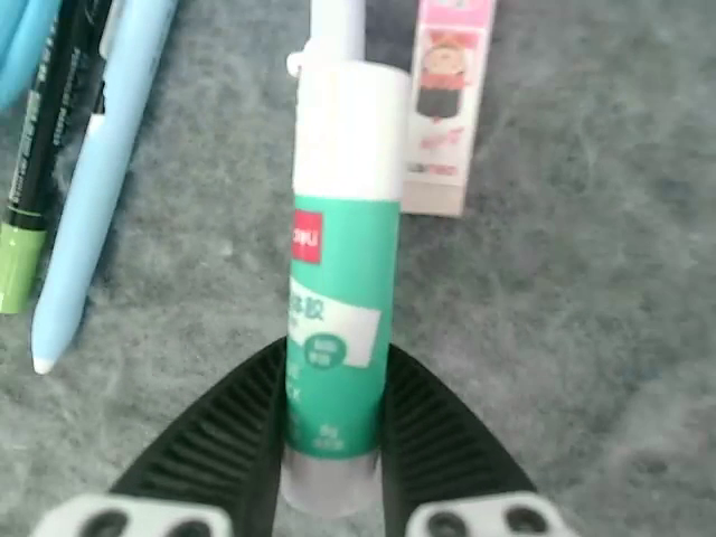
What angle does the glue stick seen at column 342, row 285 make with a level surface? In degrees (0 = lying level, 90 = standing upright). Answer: 2°
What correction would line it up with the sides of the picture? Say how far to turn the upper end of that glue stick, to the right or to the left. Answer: turn it left by 4°
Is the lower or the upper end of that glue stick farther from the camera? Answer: lower
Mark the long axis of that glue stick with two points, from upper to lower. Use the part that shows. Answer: column 357, row 61 and column 326, row 516
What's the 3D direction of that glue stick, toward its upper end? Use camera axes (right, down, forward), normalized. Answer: (0.07, -0.97, -0.23)
